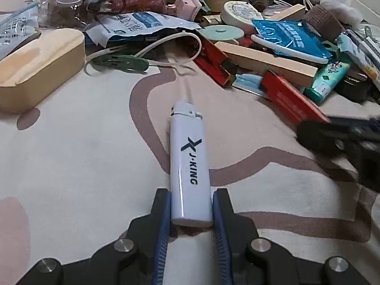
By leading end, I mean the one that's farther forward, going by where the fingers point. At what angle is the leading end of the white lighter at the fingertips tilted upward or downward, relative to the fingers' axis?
33° upward
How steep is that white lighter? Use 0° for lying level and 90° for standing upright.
1°
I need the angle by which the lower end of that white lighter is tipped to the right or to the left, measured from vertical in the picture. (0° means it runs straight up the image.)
3° to the right
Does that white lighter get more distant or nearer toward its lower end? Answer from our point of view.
nearer
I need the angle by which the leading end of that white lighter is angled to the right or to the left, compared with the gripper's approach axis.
2° to the left
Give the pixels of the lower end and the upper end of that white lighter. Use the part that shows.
(191, 228) and (185, 101)
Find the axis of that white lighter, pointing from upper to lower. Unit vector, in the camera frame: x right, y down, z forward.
x=0.04, y=0.77, z=-0.64
